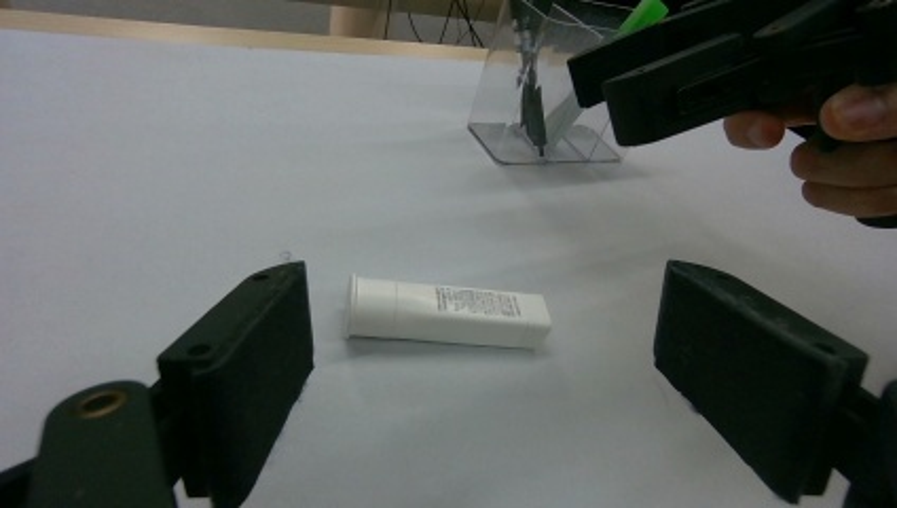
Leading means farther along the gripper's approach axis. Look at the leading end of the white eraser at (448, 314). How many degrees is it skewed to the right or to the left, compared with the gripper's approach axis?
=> Right by 75°
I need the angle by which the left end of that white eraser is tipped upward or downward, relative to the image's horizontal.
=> Up by 3°
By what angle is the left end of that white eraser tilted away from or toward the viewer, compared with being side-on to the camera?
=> Toward by 19°
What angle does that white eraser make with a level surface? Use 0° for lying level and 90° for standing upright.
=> 2°
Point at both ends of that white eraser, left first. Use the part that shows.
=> (347, 309) and (549, 320)
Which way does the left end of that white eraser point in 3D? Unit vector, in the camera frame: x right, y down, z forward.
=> x=-0.95, y=-0.09, z=-0.29
